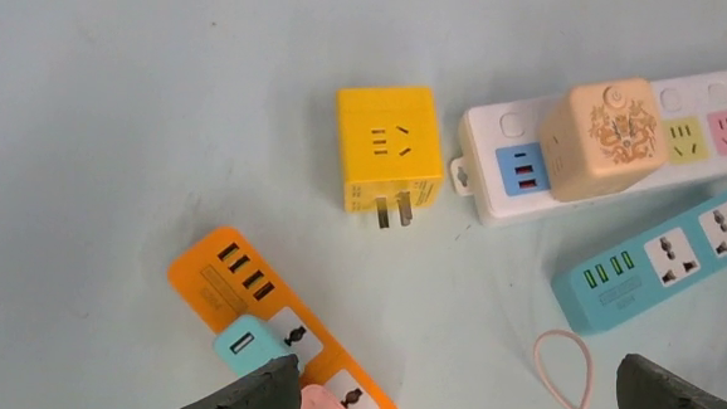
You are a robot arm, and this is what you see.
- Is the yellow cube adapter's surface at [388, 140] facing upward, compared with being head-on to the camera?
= Yes.
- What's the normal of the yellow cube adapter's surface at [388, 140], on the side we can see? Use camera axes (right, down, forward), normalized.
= (0.02, -0.31, -0.95)
